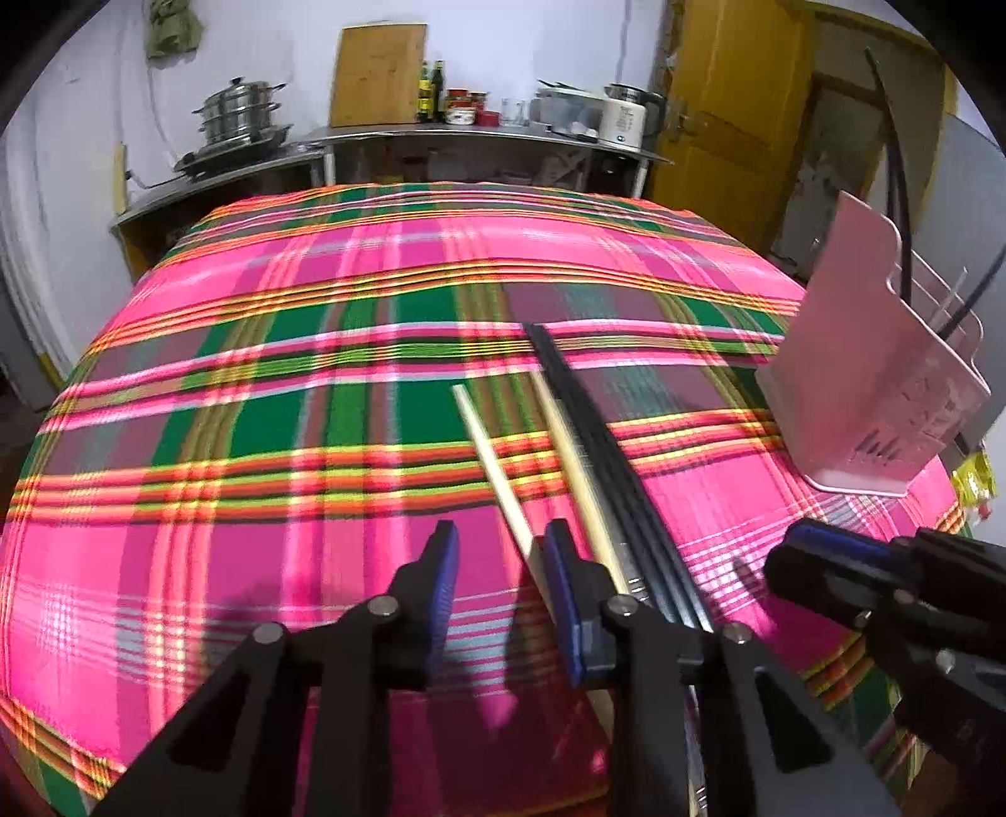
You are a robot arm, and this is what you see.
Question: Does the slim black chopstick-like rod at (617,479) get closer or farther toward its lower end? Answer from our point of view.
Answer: Closer.

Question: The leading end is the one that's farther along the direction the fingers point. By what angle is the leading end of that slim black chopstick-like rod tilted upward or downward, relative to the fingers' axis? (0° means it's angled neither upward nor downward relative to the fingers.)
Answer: Up by 36°.

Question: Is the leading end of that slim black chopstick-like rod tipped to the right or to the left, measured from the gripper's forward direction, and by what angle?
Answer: Left by 20°.

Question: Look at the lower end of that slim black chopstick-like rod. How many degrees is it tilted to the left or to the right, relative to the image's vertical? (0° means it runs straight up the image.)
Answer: Right by 28°.

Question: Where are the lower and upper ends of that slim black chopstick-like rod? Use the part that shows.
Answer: (694,639) and (527,322)

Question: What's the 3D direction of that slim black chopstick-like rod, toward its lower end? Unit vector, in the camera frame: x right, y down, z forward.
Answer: x=0.29, y=0.71, z=-0.64

